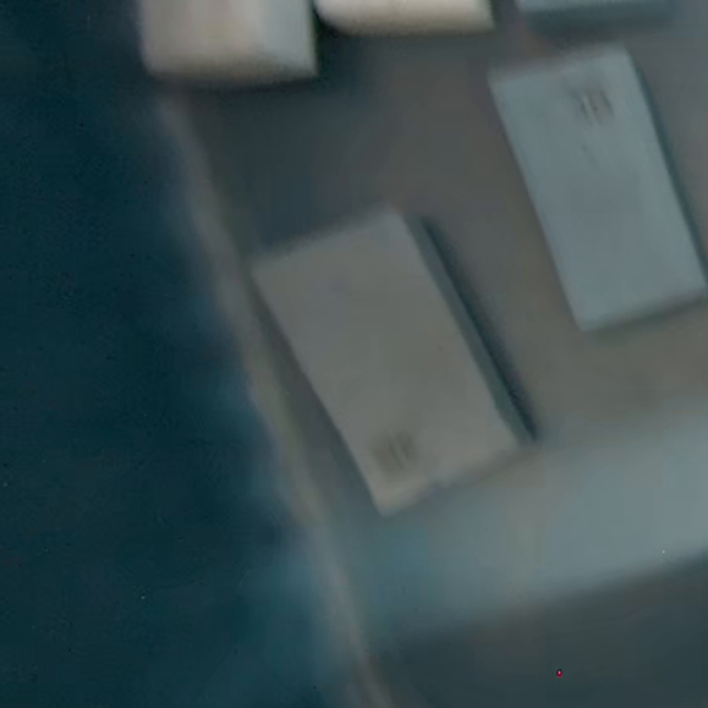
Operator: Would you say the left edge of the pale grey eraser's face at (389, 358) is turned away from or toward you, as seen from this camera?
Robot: away from me
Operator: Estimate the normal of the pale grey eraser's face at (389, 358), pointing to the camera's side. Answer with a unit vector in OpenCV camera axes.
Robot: [-0.40, -0.03, -0.91]
